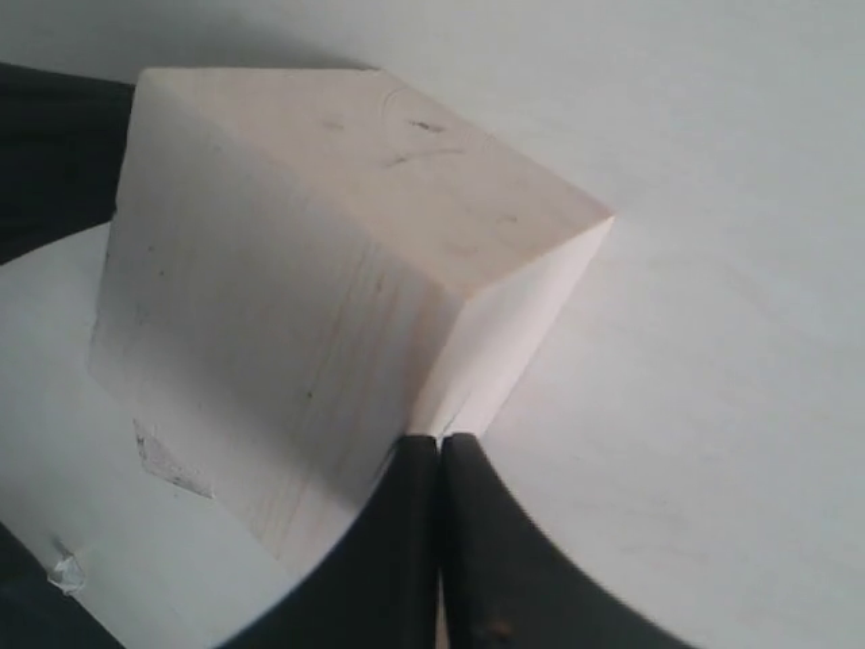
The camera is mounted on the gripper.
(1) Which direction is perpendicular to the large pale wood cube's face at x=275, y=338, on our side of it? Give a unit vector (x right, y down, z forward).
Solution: [-0.50, 0.28, -0.82]
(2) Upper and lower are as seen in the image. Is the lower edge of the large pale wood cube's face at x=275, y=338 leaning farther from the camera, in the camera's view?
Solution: yes
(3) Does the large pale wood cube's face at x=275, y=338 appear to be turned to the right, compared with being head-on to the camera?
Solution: no
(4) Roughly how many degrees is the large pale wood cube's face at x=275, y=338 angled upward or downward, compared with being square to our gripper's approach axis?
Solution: 3 degrees up
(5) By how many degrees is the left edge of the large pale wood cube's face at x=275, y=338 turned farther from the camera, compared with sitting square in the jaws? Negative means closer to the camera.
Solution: 31
